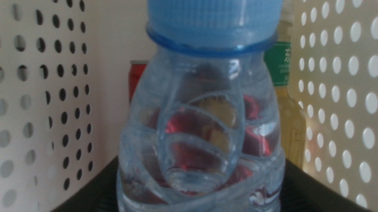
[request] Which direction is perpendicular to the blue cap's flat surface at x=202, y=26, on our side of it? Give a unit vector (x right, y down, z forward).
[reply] (-0.10, 0.34, -0.94)
